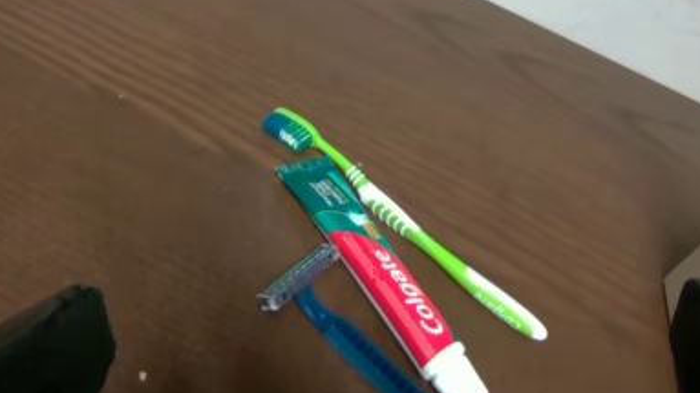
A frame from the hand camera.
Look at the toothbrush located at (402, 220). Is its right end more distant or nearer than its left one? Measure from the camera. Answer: nearer
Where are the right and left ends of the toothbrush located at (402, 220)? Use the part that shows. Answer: (541, 342) and (275, 108)
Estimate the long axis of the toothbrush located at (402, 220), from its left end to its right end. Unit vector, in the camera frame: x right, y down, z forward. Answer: x=0.72, y=0.64, z=-0.25
